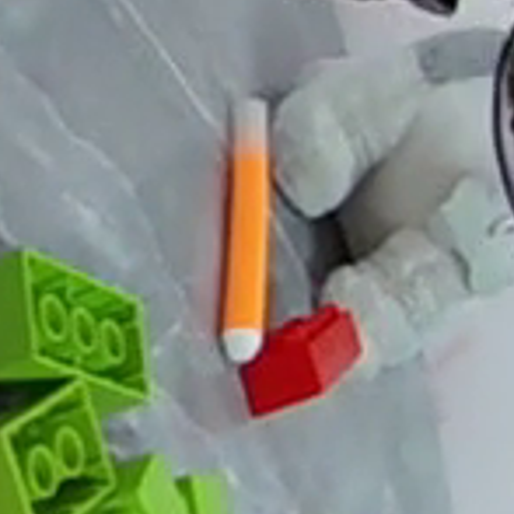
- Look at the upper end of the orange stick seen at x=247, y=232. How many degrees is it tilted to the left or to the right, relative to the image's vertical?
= 2° to the right
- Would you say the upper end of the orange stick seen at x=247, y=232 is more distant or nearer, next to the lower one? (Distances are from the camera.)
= More distant
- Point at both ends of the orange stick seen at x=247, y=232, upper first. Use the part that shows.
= x=250, y=103 and x=240, y=362
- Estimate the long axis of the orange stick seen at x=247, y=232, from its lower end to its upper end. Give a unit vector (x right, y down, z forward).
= [0.01, -0.72, 0.70]
